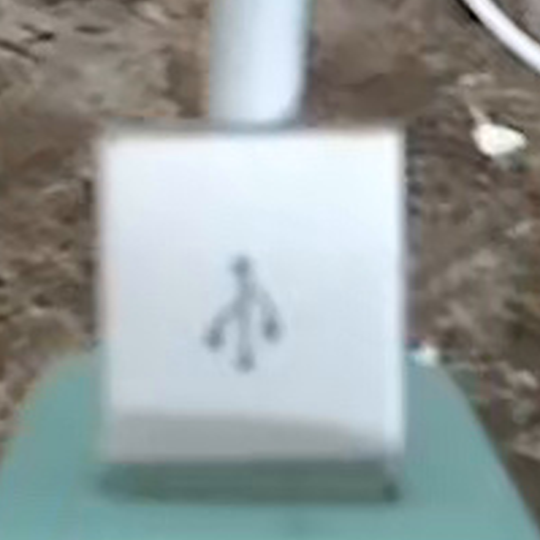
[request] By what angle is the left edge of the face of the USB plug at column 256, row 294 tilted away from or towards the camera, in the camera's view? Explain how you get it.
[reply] Normal (right, down, forward): [0.07, 0.12, -0.99]
Result: 4° towards the camera.
